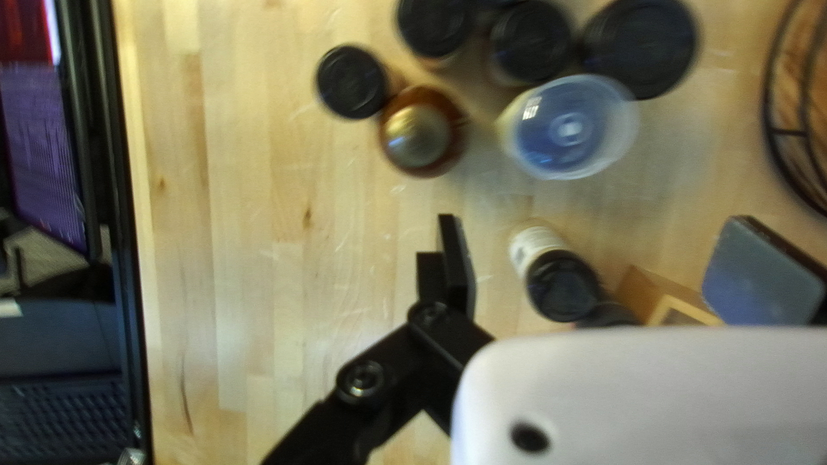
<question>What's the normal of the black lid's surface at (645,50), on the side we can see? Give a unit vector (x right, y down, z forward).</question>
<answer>(-0.01, 0.24, -0.97)</answer>
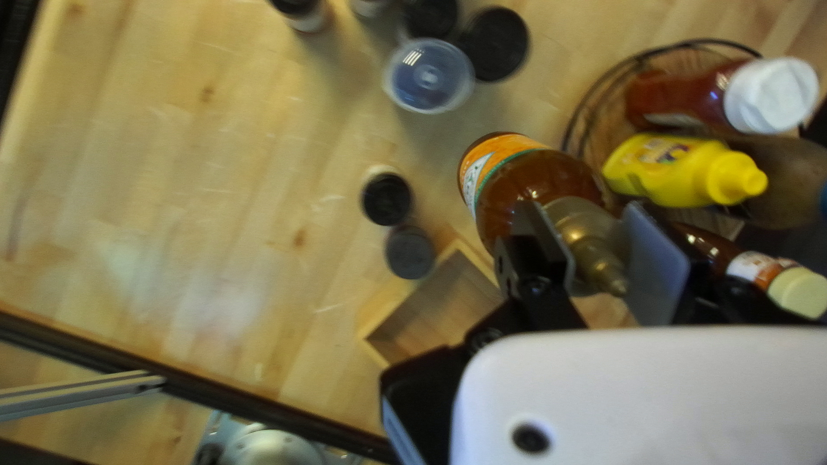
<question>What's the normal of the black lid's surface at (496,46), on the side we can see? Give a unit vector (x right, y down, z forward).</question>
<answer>(0.15, 0.25, -0.96)</answer>
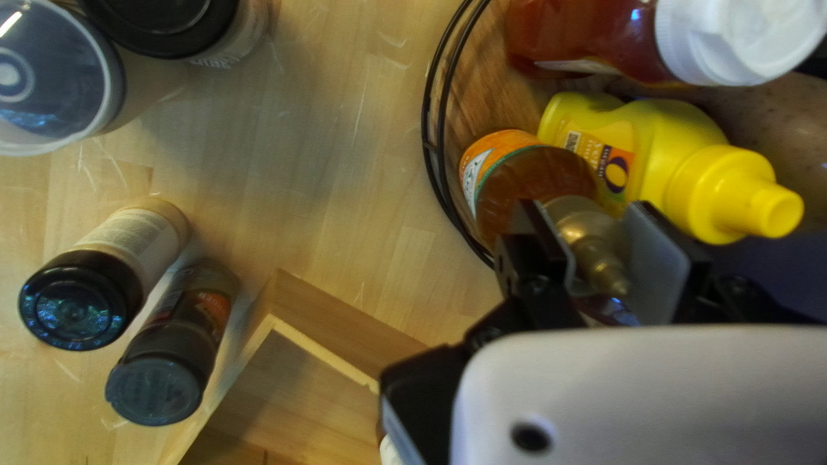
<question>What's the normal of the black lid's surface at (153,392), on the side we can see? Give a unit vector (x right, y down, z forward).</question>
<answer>(0.21, 0.34, -0.92)</answer>
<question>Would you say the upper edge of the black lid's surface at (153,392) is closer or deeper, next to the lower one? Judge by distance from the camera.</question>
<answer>closer</answer>
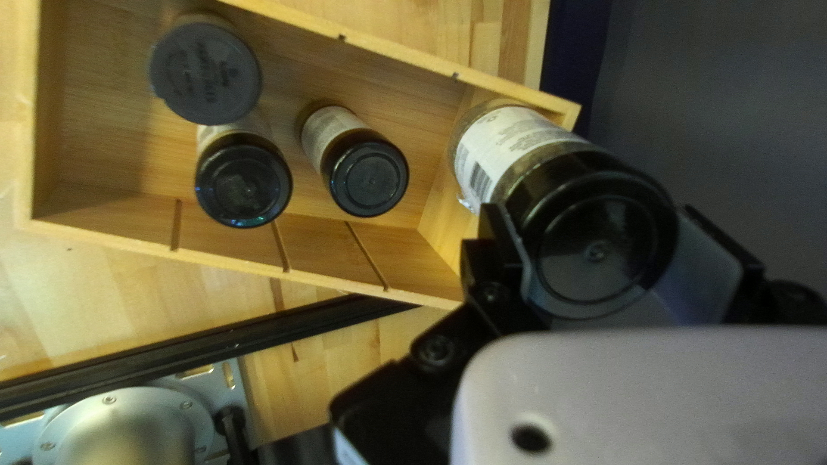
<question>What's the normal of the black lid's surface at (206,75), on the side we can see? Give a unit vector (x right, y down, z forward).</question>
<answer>(0.34, 0.41, -0.85)</answer>
